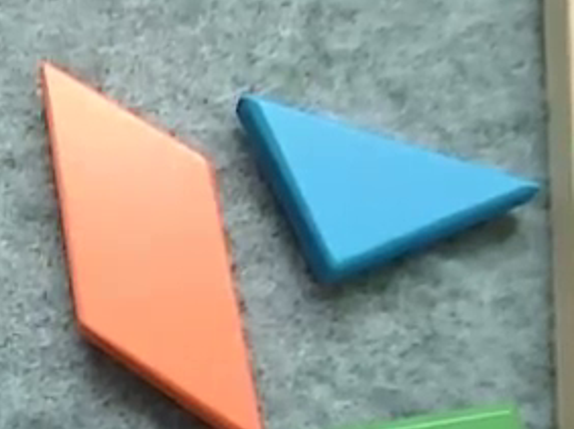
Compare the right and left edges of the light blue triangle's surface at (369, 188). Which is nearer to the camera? left
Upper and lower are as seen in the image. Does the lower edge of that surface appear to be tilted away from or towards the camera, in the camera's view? towards
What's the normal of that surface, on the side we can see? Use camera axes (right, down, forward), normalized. x=0.17, y=-0.36, z=-0.91
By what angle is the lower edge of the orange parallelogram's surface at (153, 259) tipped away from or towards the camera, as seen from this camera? towards by 20°
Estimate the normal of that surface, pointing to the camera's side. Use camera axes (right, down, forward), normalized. x=0.18, y=-0.38, z=-0.91
